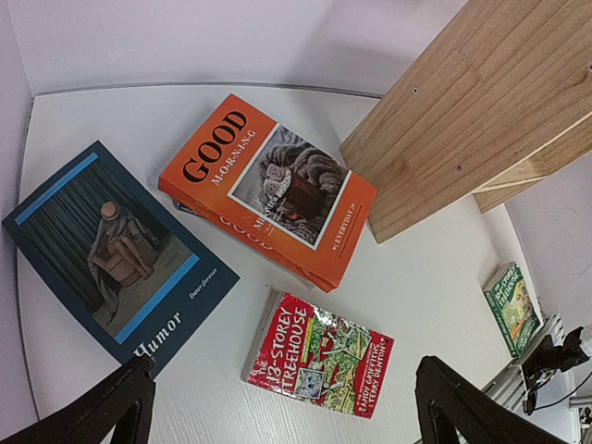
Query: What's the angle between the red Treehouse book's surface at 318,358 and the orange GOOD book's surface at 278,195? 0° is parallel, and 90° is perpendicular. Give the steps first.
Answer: Normal (right, down, forward): [0.38, -0.34, -0.86]
Other normal: [0.36, -0.29, -0.89]
Result: 3°
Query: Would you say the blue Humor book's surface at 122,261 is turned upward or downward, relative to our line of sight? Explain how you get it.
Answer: Normal (right, down, forward): [0.39, -0.37, -0.85]
Result: up
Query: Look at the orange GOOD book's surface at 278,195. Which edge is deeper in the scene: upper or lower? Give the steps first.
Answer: Normal (right, down, forward): [0.36, -0.29, -0.89]
Result: upper
